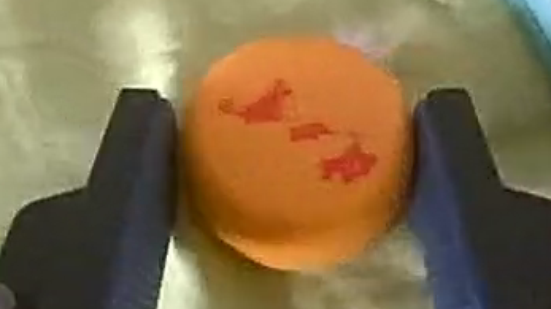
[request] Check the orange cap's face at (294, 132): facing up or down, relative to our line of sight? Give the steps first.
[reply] Normal (right, down, forward): x=-0.06, y=-0.49, z=-0.87
Result: up
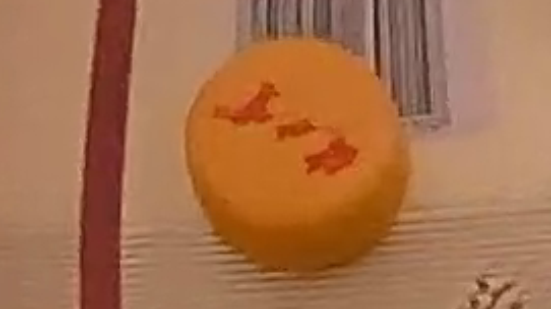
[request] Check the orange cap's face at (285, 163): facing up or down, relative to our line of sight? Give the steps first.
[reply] Normal (right, down, forward): x=-0.15, y=-0.44, z=-0.89
Result: up
